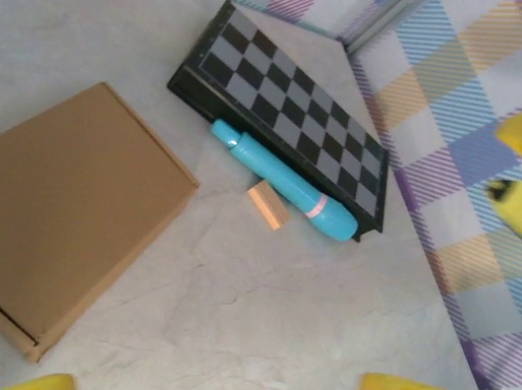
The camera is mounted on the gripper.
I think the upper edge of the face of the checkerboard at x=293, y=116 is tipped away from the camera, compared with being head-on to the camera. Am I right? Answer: yes
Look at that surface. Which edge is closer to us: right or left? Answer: left
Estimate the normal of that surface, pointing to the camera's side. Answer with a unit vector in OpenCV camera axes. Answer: (0.63, -0.42, -0.65)
